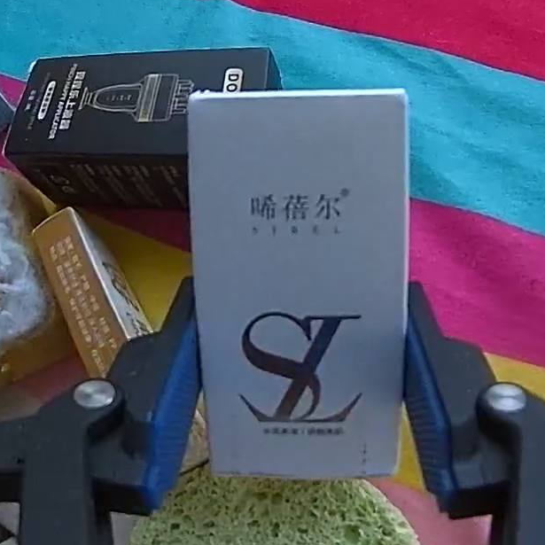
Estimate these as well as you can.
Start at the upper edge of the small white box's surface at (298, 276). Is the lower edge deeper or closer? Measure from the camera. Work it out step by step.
Normal (right, down, forward): x=-0.08, y=0.29, z=-0.95
Result: deeper
